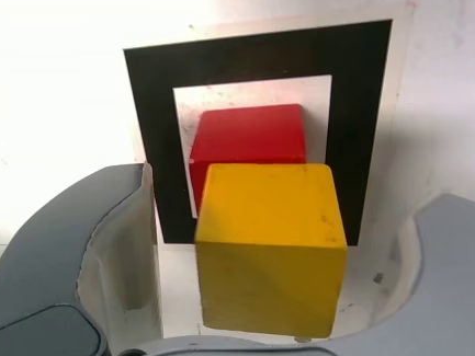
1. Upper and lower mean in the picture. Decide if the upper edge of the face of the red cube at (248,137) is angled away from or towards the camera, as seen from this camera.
Away.
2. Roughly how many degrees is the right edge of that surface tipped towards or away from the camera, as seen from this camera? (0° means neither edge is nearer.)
6 degrees towards.
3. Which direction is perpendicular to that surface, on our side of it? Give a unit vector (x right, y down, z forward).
[-0.06, -0.81, -0.58]
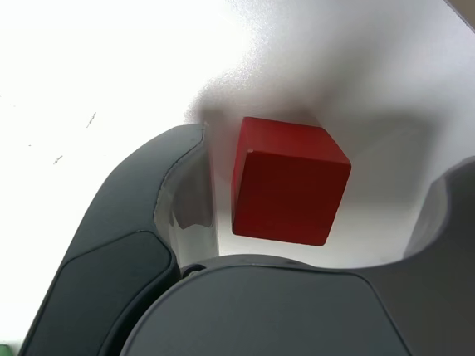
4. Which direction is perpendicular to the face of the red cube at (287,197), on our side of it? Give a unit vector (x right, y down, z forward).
[0.03, 0.47, -0.88]
